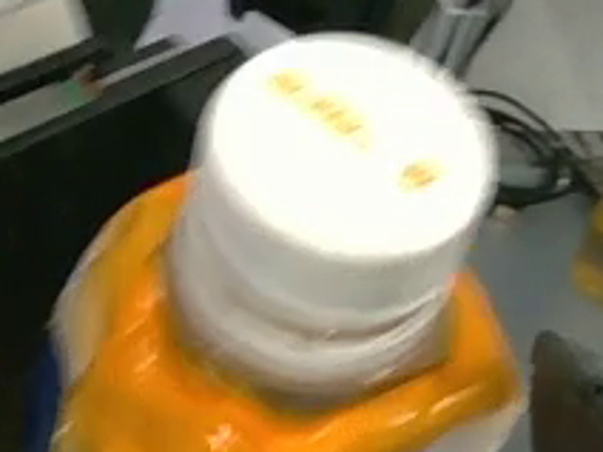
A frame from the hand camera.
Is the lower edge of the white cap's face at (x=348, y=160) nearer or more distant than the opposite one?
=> Nearer
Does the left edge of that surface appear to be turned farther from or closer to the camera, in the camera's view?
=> Closer to the camera
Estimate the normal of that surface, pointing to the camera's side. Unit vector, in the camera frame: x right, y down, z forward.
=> [0.20, -0.54, -0.82]
